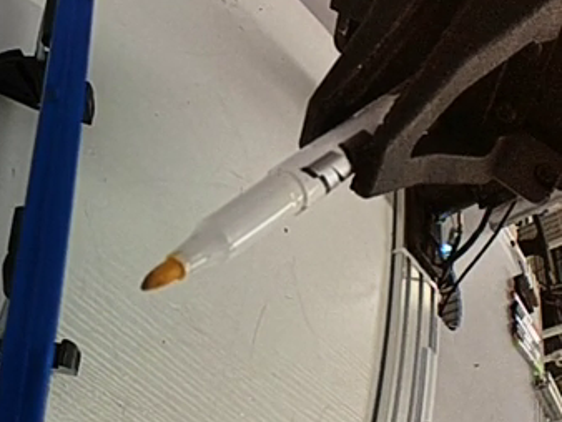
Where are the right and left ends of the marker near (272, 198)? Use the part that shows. (395, 98) and (144, 292)
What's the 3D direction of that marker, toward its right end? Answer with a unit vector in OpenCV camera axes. x=0.62, y=-0.48, z=0.63
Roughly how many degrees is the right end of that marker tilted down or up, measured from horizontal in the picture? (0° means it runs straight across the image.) up by 38°
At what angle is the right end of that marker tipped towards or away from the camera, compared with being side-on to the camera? away by 43°
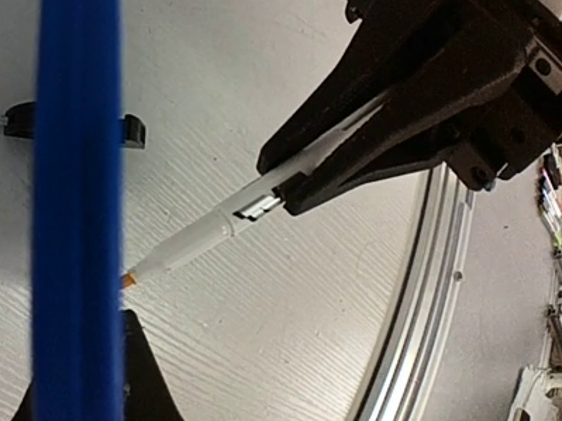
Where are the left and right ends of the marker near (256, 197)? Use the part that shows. (123, 285) and (381, 98)
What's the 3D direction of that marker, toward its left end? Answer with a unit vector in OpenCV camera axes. x=-0.77, y=0.57, z=-0.27
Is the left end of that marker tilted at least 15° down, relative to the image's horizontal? yes
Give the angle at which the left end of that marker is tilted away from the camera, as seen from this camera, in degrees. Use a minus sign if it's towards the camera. -16
